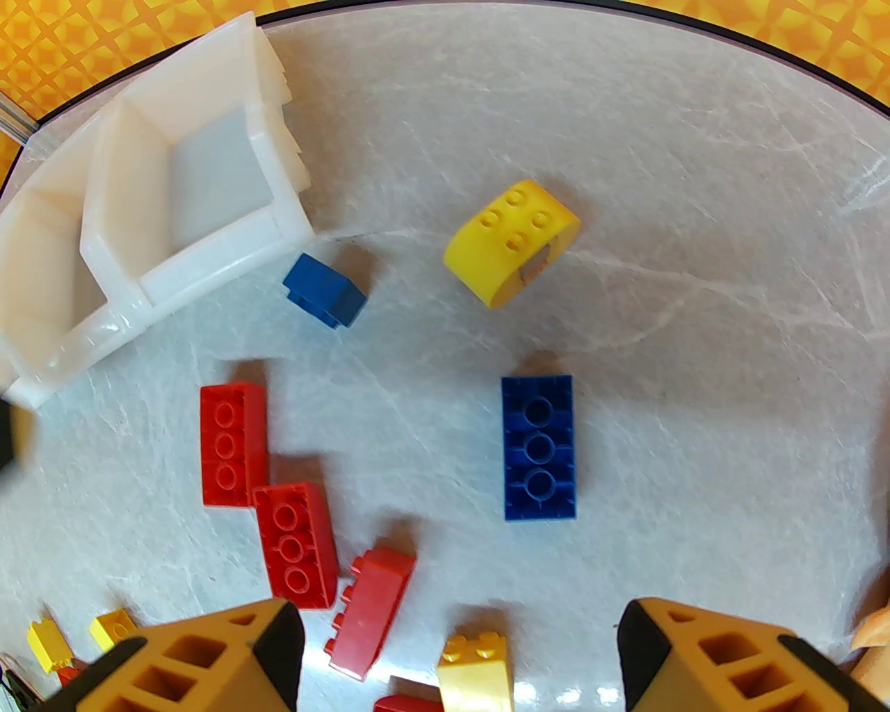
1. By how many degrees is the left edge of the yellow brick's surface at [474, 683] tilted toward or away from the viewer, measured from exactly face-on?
away by 3°
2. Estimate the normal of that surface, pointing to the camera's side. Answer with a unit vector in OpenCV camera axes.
[-0.10, -0.21, -0.97]
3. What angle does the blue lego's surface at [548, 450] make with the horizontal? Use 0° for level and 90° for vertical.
2°
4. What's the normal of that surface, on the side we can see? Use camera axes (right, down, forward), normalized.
[-0.15, -0.18, -0.97]
